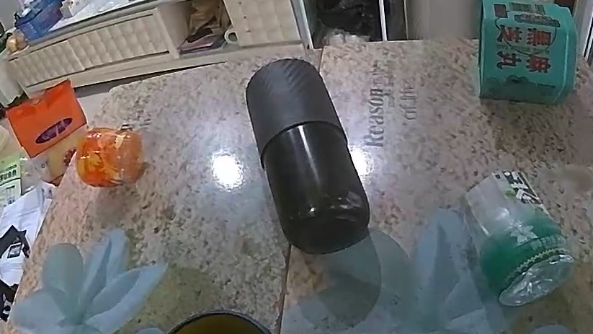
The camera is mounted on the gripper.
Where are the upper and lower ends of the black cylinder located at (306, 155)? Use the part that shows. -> (275, 61) and (337, 250)
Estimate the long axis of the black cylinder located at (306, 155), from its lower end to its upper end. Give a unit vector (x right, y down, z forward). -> (-0.25, -0.79, 0.56)
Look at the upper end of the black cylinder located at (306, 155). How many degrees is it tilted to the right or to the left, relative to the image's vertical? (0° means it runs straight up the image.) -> 18 degrees to the left
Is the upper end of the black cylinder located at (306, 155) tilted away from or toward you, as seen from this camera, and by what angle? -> 37 degrees away from me
